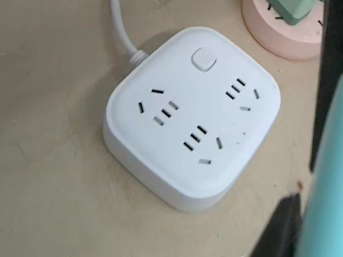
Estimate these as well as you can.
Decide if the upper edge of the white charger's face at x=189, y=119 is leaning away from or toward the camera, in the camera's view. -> away from the camera
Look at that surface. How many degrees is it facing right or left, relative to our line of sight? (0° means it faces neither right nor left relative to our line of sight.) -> 9 degrees right
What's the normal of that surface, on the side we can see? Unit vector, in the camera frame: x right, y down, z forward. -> (0.12, -0.38, -0.92)
